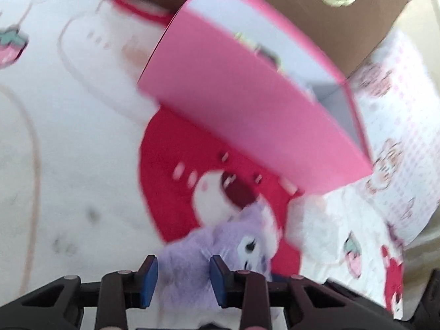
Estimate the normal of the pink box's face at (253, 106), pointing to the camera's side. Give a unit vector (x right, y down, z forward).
x=-0.16, y=0.79, z=-0.59

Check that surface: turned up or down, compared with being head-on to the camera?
Down.

